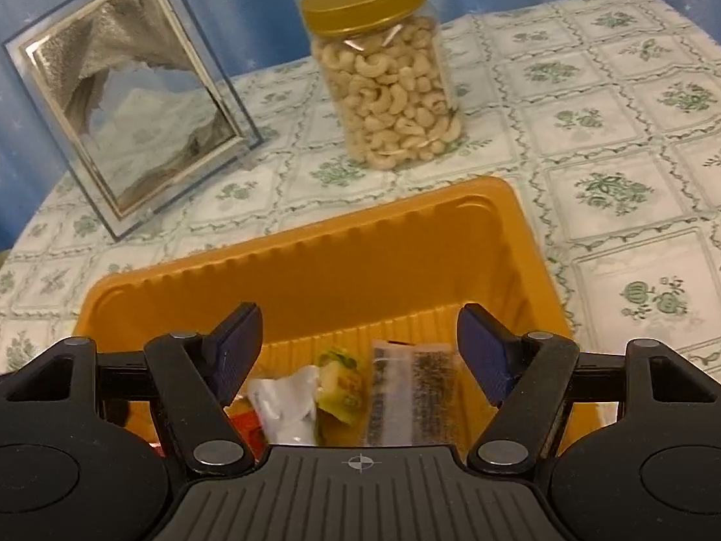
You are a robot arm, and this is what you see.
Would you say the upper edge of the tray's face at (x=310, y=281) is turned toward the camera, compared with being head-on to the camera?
Yes

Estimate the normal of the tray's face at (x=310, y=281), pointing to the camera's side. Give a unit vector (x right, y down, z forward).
(-0.04, 0.57, -0.82)

